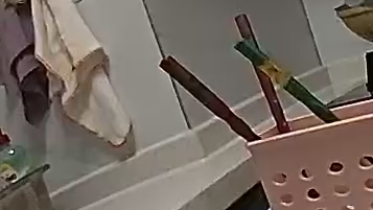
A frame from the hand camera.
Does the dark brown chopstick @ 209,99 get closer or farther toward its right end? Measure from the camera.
farther
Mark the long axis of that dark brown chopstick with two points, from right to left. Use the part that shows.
256,141 and 162,58
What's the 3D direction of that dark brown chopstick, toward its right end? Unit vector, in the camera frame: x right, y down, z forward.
[0.73, 0.67, 0.15]
